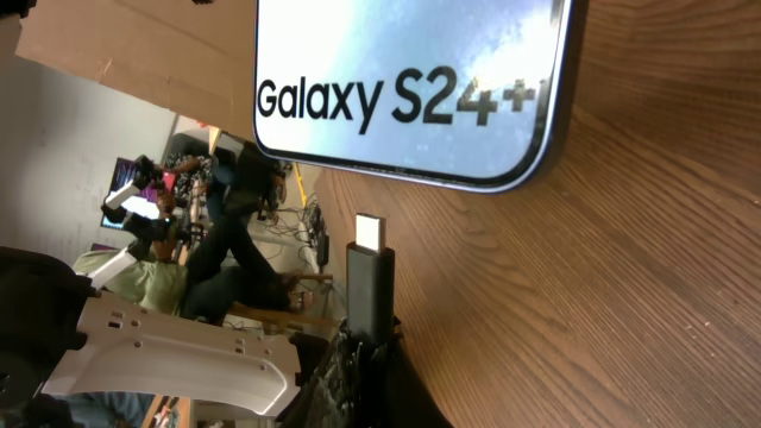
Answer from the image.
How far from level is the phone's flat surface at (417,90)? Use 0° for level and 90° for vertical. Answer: 27 deg
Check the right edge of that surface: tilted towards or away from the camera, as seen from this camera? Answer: towards
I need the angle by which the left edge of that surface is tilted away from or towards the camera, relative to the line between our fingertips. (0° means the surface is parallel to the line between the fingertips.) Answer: away by 38 deg
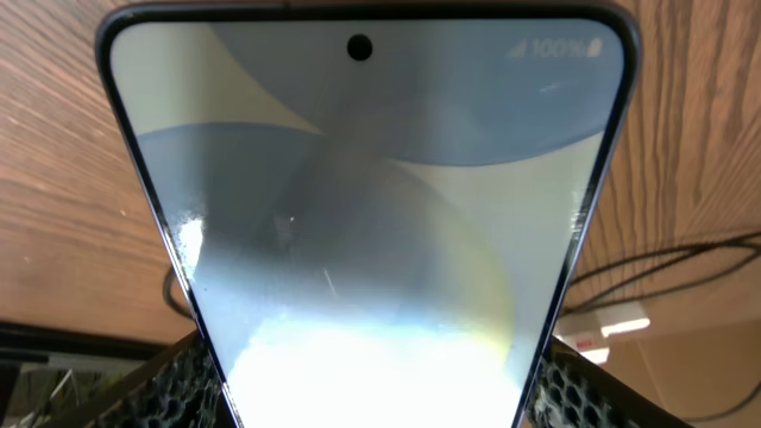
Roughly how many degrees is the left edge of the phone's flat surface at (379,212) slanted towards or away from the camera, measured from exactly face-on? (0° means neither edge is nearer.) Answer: away by 2 deg
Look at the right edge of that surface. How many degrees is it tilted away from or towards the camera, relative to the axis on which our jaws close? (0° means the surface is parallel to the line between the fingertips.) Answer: towards by 1 deg
